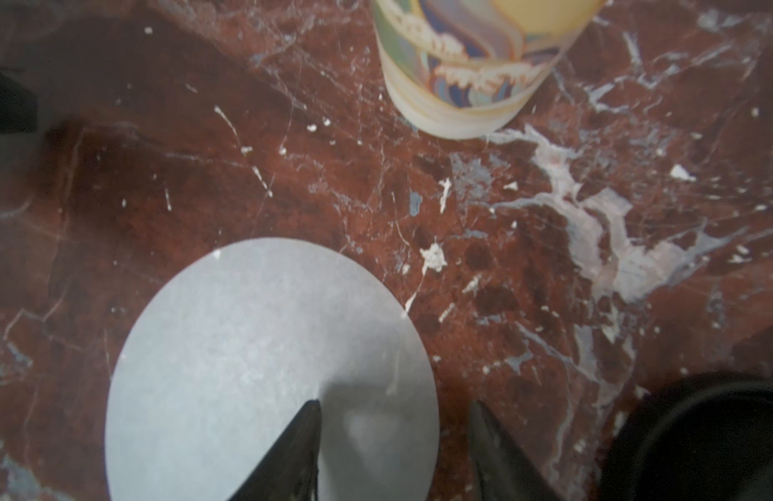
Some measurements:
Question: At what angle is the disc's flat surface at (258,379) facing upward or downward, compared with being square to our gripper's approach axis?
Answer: 34 deg up

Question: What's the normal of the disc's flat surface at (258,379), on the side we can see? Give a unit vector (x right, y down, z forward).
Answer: [-0.07, -0.13, -0.99]

